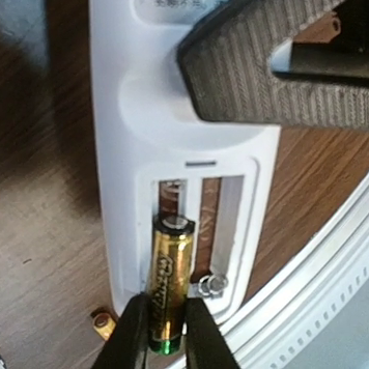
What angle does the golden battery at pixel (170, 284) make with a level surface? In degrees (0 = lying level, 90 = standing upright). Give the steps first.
Ends: upper (175, 215); lower (164, 354)
Axis, lower to upper (right, down, forward): (0.07, -0.93, -0.36)
Up: (0.46, 0.37, -0.81)
Result: 1 degree

